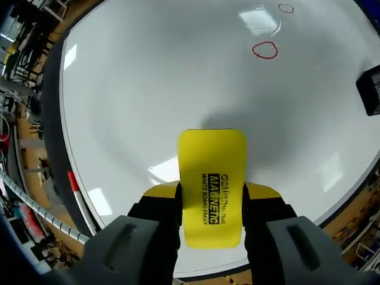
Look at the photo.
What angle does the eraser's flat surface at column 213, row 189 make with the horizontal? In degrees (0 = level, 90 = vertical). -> 2°
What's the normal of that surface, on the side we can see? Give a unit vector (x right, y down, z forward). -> (-0.14, 0.06, -0.99)
